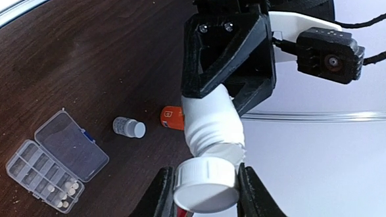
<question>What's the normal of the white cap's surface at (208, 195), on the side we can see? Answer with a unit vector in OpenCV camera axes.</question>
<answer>[-0.03, 0.56, -0.83]</answer>
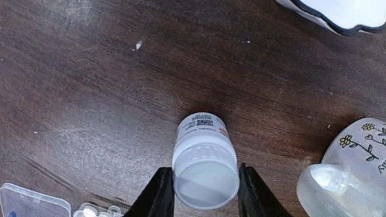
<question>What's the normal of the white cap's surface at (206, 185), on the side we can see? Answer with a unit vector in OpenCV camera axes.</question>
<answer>[0.04, 0.15, -0.99]</answer>
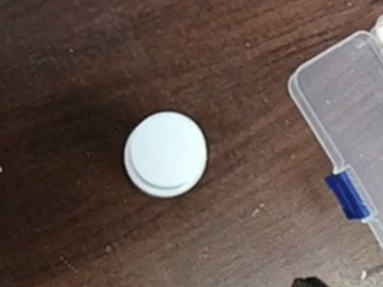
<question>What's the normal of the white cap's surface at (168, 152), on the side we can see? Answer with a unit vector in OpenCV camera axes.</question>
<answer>[0.11, -0.12, -0.99]</answer>
